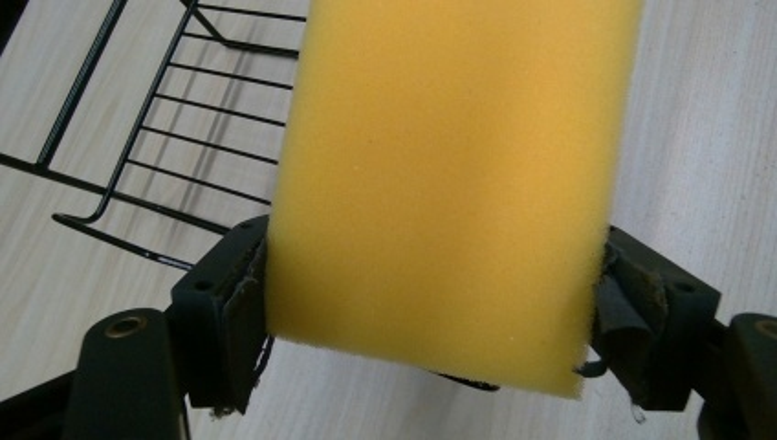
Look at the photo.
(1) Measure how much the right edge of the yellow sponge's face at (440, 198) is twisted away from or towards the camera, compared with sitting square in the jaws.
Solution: 7 degrees towards
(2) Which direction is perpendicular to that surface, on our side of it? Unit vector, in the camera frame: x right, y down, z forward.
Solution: x=-0.13, y=-0.01, z=-0.99
